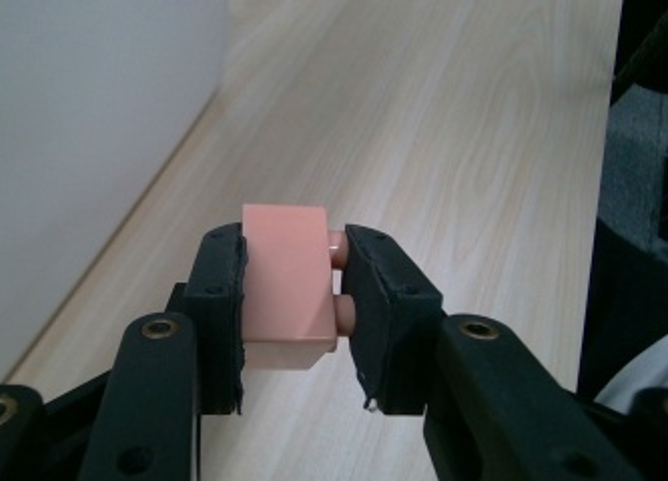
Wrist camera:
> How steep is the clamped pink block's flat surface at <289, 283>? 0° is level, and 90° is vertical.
7°
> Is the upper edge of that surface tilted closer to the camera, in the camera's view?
no
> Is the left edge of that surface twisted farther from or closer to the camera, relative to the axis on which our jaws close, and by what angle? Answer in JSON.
{"direction": "none", "degrees": 0}
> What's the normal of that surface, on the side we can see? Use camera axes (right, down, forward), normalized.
[0.15, -0.52, -0.84]
